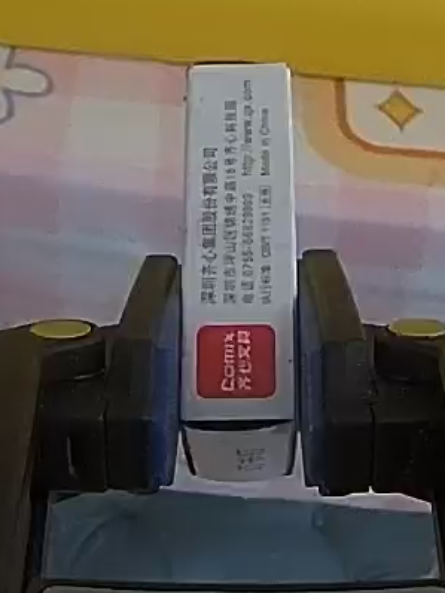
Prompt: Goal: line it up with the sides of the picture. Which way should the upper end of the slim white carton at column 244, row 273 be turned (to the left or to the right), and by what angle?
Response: 0°

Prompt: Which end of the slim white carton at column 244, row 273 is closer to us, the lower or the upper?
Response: lower

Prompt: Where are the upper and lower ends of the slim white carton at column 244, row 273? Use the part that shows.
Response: column 245, row 64 and column 243, row 482

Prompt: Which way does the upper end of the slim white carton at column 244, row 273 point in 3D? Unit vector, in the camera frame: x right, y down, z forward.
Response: [0.02, -0.83, 0.56]

